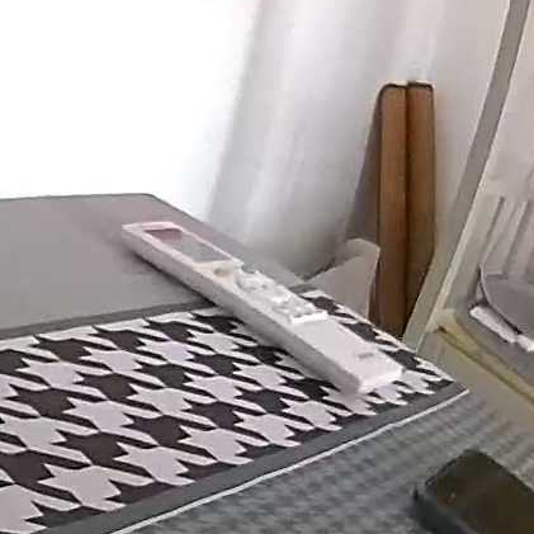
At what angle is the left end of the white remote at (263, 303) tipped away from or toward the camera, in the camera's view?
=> 31° away
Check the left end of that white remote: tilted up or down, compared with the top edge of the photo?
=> Up
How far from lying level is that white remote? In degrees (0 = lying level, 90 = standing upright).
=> 1°
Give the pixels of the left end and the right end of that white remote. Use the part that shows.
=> (128, 220) and (393, 393)
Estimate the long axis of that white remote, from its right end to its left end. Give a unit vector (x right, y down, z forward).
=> x=-0.74, y=-0.43, z=0.52
